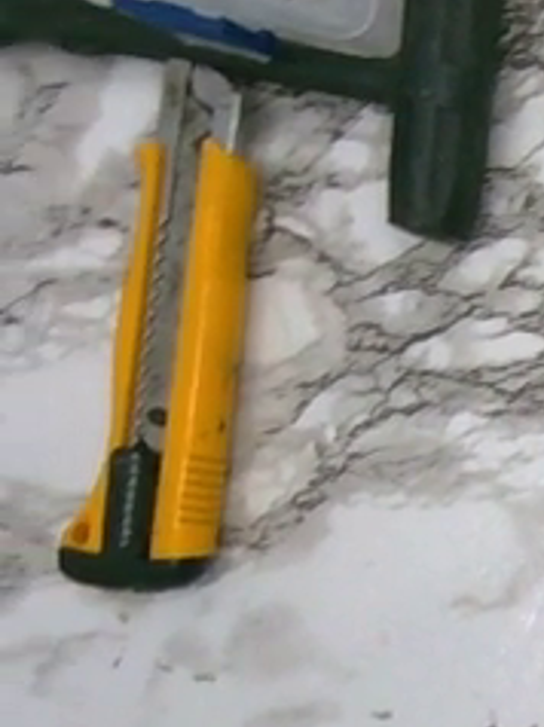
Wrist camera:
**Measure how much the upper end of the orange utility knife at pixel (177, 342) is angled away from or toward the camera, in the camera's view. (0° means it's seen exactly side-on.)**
0°

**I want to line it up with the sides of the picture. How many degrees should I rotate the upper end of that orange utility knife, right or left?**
Turn it 7° left

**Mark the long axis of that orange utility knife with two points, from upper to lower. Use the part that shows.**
(210, 71) and (147, 593)

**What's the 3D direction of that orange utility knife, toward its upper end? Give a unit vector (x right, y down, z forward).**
[0.19, -0.98, 0.00]

